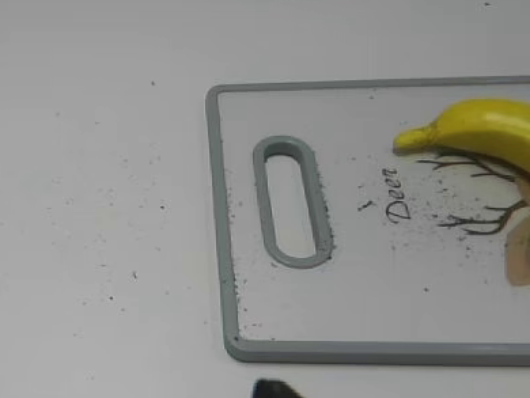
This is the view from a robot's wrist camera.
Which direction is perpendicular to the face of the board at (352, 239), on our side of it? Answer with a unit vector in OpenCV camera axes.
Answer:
(0.10, -0.67, -0.74)
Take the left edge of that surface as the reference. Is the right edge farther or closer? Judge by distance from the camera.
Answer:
farther
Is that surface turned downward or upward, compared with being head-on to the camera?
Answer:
up
